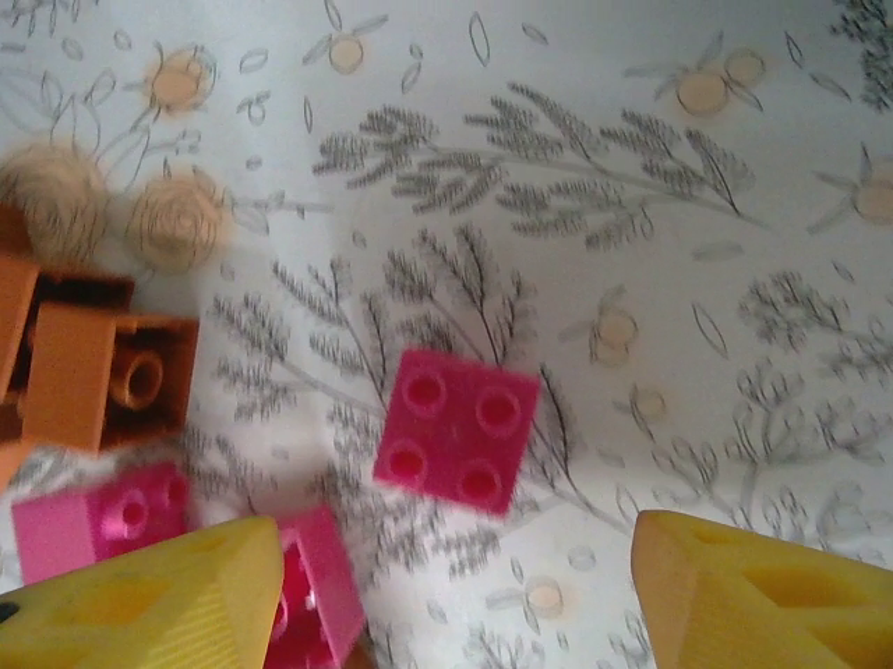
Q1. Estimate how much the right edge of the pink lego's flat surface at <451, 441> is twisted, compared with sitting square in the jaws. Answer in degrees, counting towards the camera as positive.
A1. 9

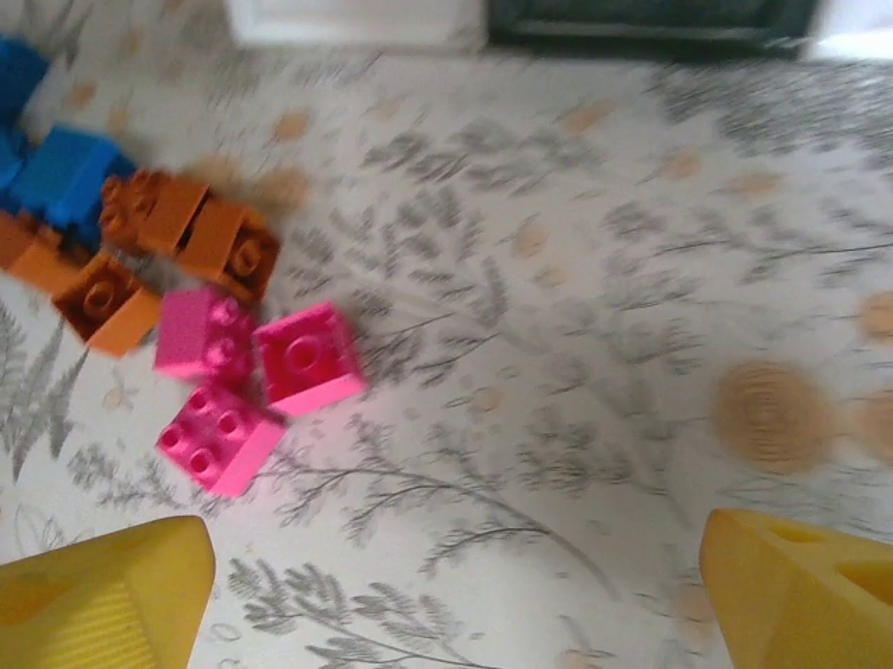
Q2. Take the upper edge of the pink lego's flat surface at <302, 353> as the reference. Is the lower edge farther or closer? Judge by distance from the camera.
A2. closer

